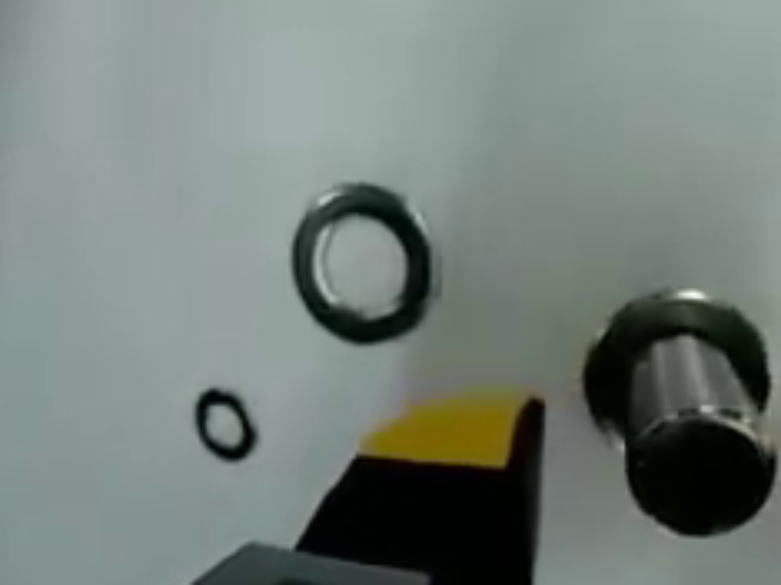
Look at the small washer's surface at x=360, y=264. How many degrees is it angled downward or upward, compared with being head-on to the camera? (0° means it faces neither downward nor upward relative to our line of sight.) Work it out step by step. Normal (right, down, forward): x=-0.35, y=0.11, z=-0.93
Result: 4° down
